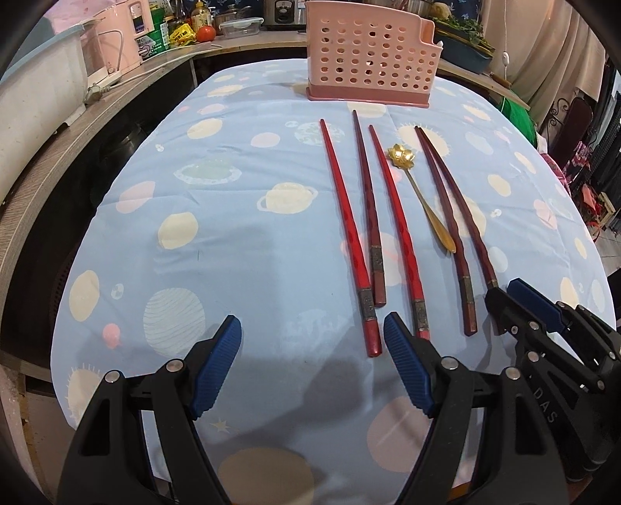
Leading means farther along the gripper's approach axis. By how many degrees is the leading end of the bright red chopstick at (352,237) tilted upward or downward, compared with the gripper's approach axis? 44 deg up.
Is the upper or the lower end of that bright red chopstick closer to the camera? Lower.
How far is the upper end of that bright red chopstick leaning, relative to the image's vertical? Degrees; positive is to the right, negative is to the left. -13
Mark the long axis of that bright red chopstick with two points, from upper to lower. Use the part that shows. (321,119) and (375,356)
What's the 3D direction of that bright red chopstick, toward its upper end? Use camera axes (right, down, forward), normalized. [-0.09, -0.86, 0.51]
